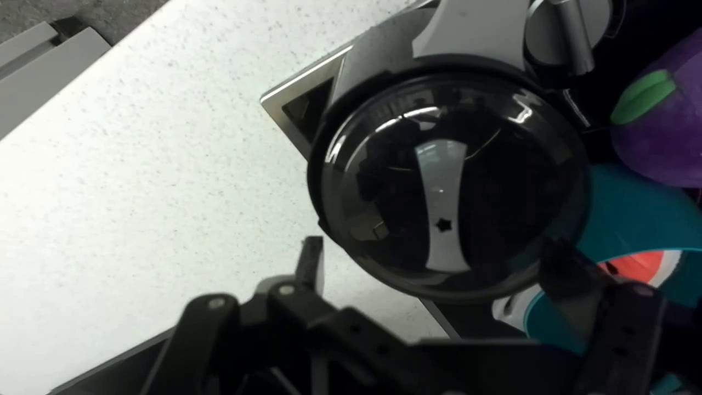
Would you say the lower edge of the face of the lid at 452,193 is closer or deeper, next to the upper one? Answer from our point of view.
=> deeper
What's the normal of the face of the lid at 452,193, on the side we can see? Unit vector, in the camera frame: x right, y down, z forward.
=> [-0.13, 0.51, -0.85]
